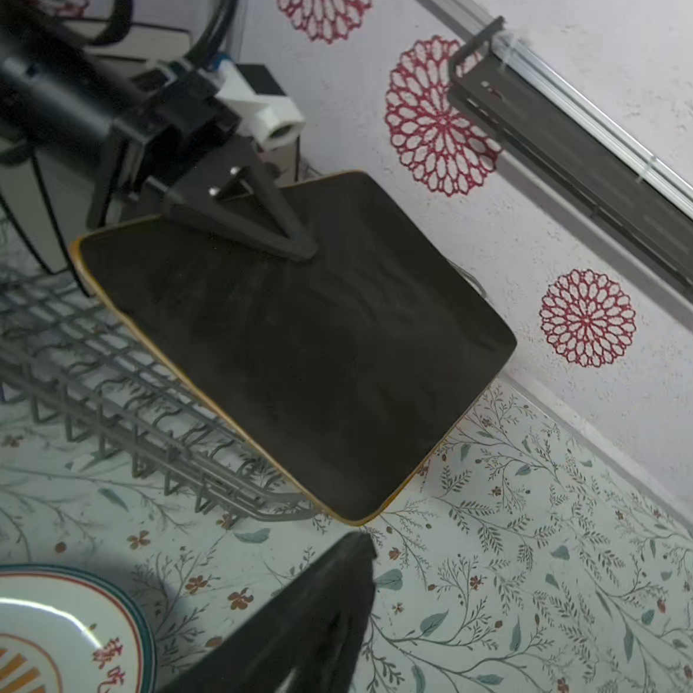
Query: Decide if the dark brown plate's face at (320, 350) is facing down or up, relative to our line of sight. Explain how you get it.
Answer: Normal (right, down, forward): (0.29, -0.48, -0.83)
Result: Up.
